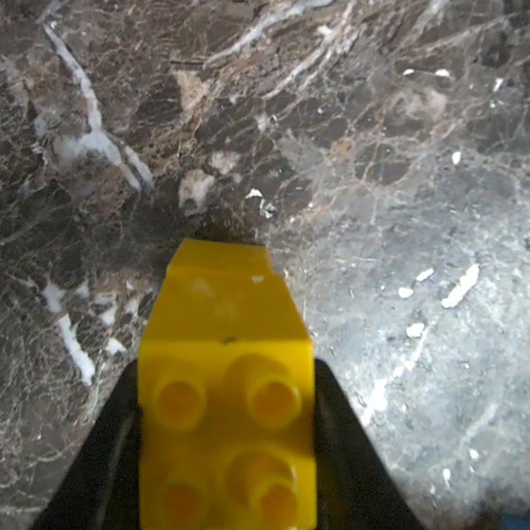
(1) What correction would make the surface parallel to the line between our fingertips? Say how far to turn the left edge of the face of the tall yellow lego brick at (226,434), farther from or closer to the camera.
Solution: 0°
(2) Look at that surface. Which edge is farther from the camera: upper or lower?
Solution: lower
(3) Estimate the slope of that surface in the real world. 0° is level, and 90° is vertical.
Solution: 7°
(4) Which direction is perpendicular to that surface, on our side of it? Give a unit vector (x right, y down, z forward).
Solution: x=0.11, y=0.14, z=-0.98
